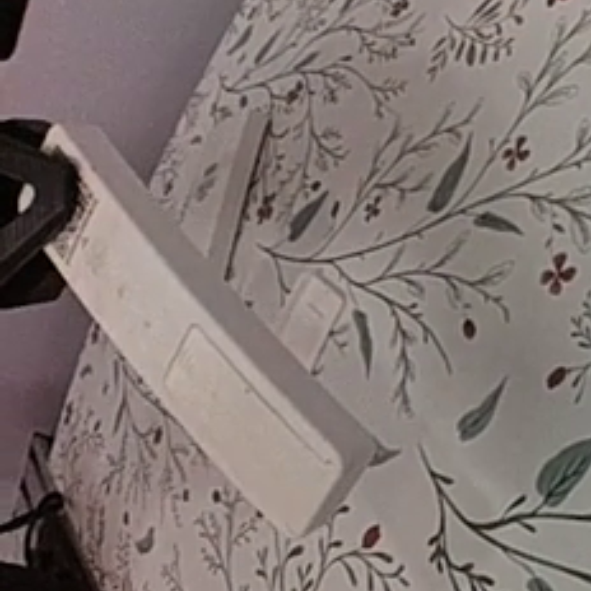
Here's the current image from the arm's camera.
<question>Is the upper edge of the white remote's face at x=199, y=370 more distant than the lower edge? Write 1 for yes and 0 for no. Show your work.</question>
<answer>Normal (right, down, forward): x=-0.57, y=0.10, z=-0.81
Result: 0</answer>
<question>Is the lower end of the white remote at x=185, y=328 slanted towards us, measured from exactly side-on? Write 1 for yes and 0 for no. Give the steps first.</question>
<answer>Ends: lower x=336, y=511; upper x=52, y=128
Axis, upper to lower (right, down, forward): x=0.62, y=0.70, z=-0.36
Result: 1</answer>
